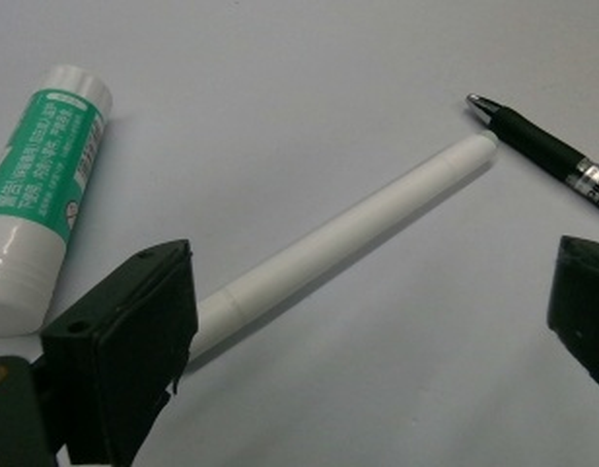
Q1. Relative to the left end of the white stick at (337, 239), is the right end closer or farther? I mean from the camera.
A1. Farther

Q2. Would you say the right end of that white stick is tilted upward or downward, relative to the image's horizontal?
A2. Up

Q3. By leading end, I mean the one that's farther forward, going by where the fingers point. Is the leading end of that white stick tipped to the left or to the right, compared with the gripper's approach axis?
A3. Right

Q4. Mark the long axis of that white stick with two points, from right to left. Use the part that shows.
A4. (494, 135) and (182, 342)

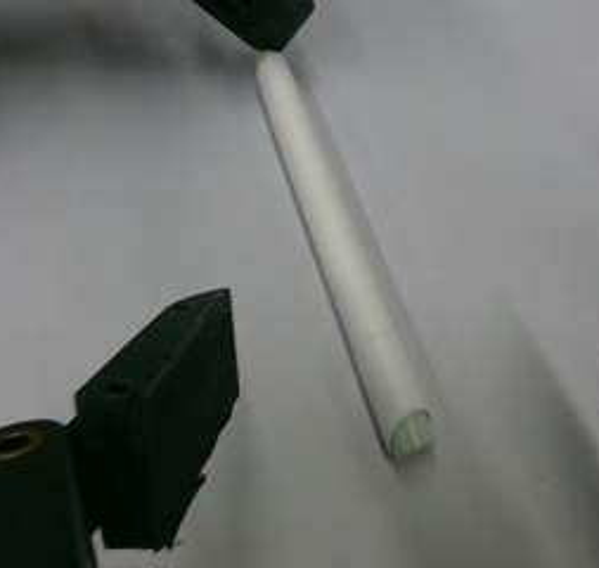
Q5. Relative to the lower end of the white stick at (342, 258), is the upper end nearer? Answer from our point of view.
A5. Nope

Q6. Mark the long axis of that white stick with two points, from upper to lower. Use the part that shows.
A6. (264, 53) and (415, 452)

